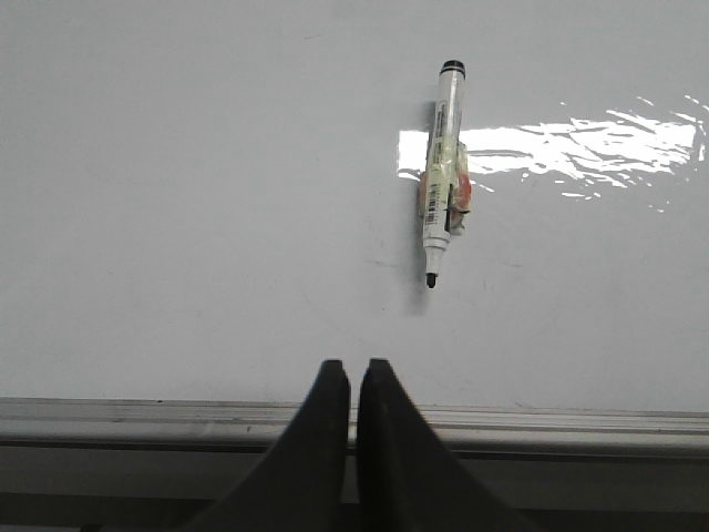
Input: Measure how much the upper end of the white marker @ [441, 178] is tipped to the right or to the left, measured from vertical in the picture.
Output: 6° right.
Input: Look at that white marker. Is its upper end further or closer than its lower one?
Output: Further.
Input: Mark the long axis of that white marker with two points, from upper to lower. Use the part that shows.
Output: [454, 61] and [430, 287]
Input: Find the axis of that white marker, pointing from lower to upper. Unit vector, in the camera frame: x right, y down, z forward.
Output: x=0.14, y=-0.96, z=0.26
